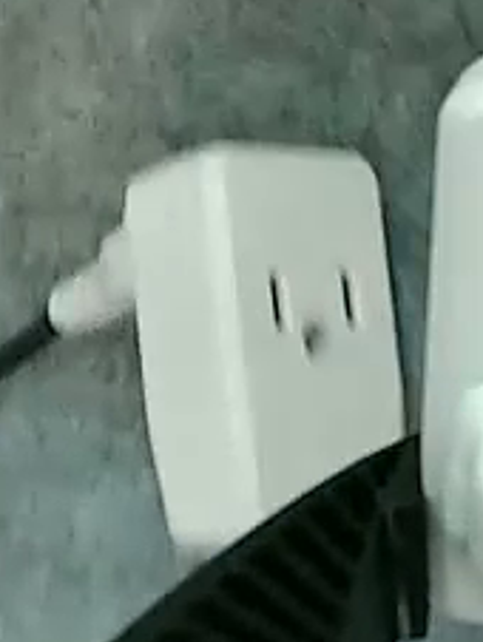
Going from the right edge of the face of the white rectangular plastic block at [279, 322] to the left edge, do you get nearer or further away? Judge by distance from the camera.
Nearer.

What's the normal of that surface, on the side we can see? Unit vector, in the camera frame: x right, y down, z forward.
x=0.63, y=-0.06, z=-0.77

